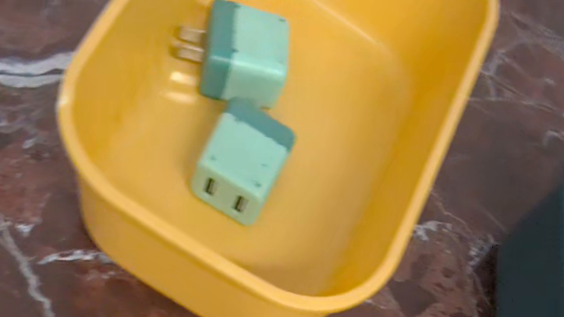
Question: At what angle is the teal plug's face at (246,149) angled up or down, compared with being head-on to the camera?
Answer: Up by 39 deg

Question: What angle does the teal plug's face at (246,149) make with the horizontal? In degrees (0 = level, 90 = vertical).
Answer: 3 deg

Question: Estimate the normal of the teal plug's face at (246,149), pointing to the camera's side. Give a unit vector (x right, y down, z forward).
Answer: x=0.31, y=-0.59, z=-0.74

